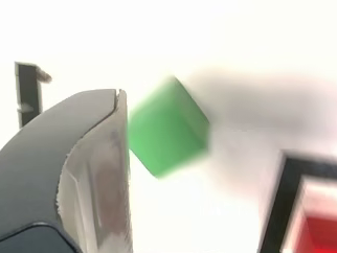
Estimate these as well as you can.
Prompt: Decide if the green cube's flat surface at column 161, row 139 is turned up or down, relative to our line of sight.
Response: Down.

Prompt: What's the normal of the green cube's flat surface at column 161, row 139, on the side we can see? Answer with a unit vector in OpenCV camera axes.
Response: (-0.09, 0.39, -0.91)

